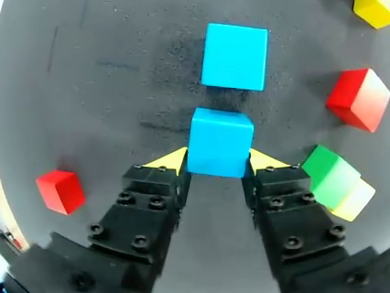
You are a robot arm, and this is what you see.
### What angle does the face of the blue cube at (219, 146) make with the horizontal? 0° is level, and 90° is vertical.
6°

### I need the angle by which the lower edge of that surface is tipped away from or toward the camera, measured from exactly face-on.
away from the camera by 24°

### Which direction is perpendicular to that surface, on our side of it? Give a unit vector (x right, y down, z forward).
[-0.12, 0.41, -0.90]

